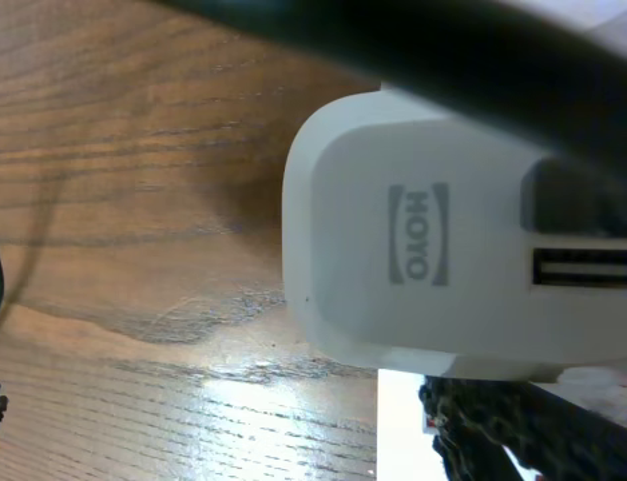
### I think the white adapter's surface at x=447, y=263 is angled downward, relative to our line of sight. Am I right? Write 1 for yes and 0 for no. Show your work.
Normal (right, down, forward): x=-0.22, y=0.11, z=-0.97
Result: 1

